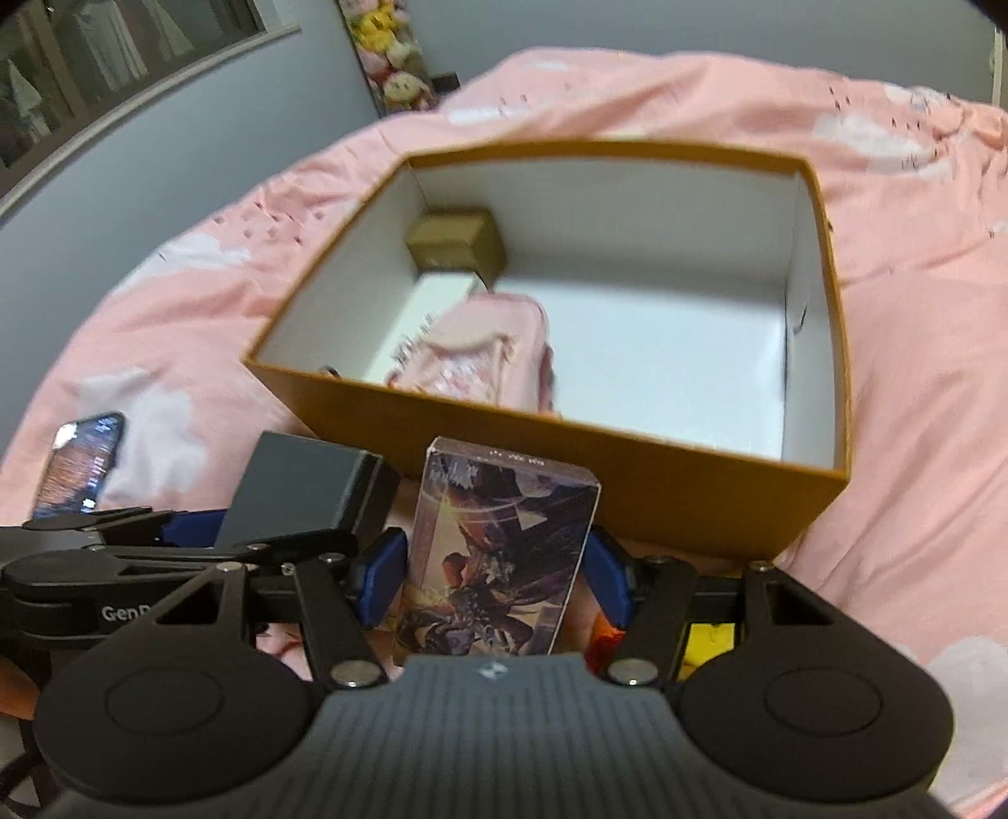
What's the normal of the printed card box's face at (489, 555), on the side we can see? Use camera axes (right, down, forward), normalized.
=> [-0.06, 0.00, -1.00]
